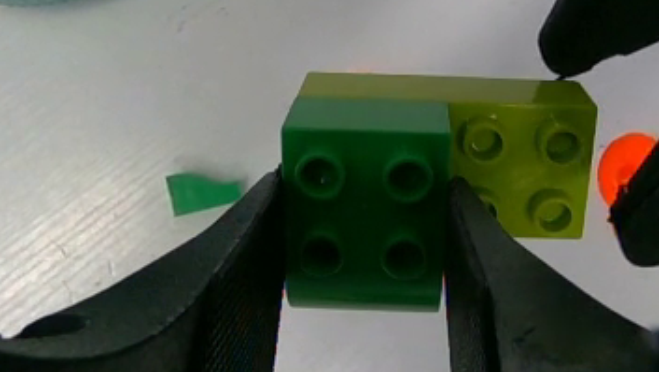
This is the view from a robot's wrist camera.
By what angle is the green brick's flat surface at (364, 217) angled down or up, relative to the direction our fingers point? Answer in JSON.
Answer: {"direction": "up", "degrees": 36}
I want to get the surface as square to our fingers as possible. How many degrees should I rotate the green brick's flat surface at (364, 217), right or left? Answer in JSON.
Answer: {"turn": "left", "degrees": 2}
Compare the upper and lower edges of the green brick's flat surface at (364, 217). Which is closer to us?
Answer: The upper edge
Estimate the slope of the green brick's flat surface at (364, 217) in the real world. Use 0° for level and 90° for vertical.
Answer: 23°
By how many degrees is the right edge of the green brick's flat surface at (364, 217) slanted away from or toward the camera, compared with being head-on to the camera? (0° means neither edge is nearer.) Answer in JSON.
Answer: {"direction": "toward", "degrees": 1}
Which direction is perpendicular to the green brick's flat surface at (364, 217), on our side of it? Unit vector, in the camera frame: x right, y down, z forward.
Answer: [-0.06, 0.36, -0.93]
